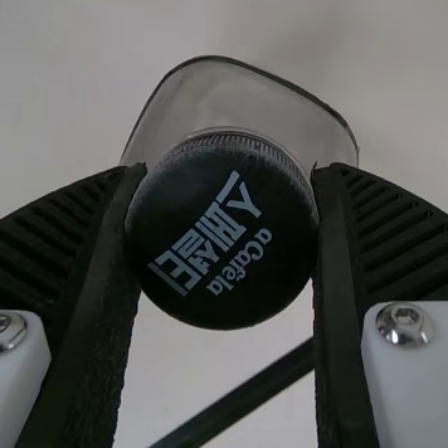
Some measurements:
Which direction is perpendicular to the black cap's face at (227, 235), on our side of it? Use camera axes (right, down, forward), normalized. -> x=-0.10, y=0.33, z=-0.94
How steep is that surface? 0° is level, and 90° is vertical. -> 13 degrees
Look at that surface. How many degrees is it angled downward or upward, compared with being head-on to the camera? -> 21 degrees downward
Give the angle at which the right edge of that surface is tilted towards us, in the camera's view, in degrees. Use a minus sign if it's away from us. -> 6
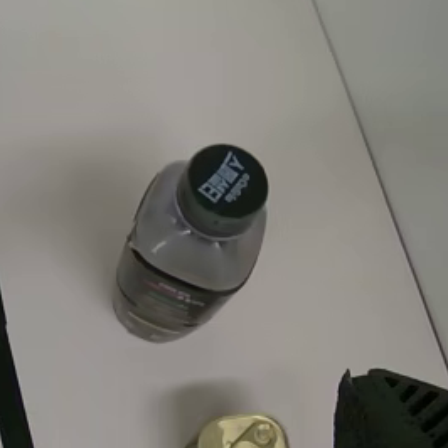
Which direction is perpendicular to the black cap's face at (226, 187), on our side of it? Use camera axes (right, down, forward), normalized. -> x=0.28, y=-0.43, z=-0.86
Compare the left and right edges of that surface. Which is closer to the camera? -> The left edge
